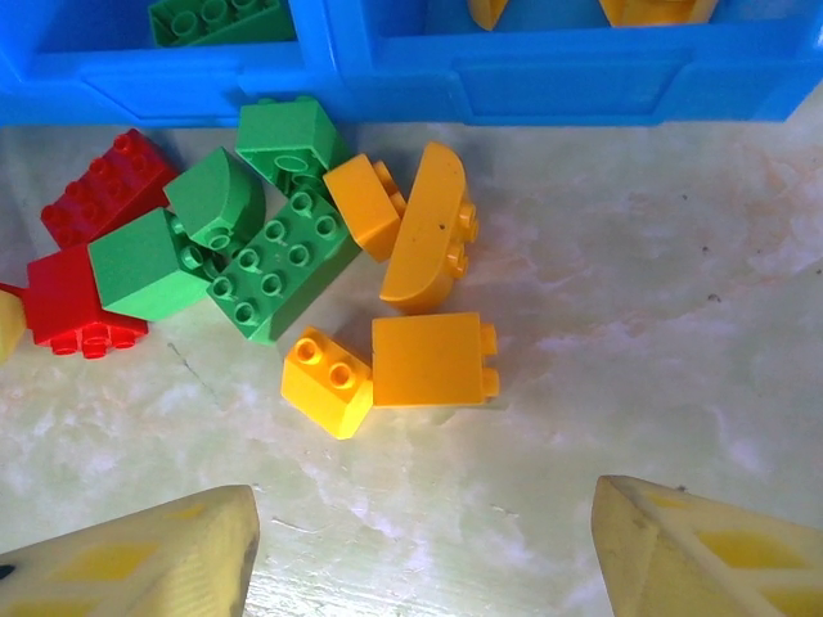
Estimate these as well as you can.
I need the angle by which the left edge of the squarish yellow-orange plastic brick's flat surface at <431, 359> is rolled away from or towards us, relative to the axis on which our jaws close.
10 deg away.

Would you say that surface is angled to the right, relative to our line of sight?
No.

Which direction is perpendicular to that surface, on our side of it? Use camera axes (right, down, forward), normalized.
(-0.20, -0.19, -0.96)

